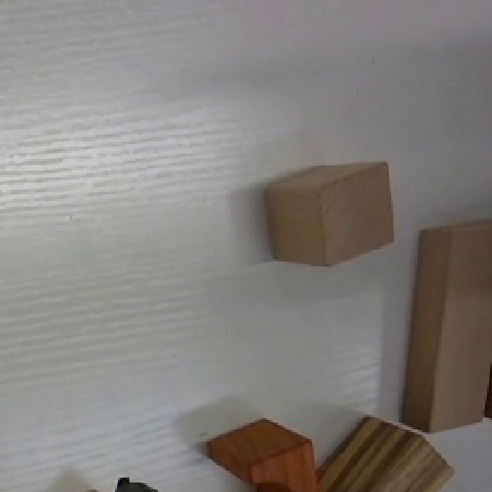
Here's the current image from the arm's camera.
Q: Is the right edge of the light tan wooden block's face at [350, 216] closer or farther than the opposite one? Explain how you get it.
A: Normal (right, down, forward): [0.55, 0.08, -0.83]
Result: farther
